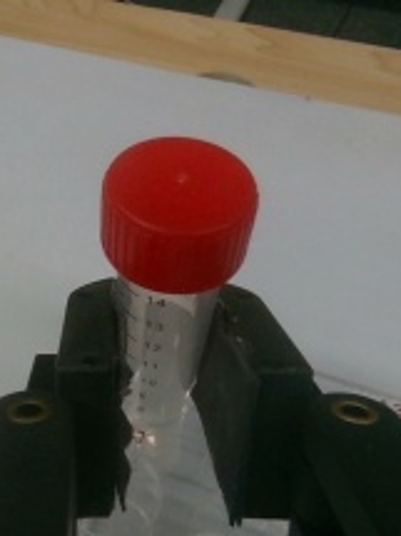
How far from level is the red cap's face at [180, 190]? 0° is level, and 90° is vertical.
4°
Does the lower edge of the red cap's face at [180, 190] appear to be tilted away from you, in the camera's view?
No
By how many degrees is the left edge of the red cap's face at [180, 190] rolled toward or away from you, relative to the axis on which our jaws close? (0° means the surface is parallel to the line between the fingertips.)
0°
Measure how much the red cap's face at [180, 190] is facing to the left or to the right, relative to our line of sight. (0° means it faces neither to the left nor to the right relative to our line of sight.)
Right by 9°
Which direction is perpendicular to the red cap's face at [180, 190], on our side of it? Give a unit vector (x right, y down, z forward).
(0.16, -0.57, -0.81)
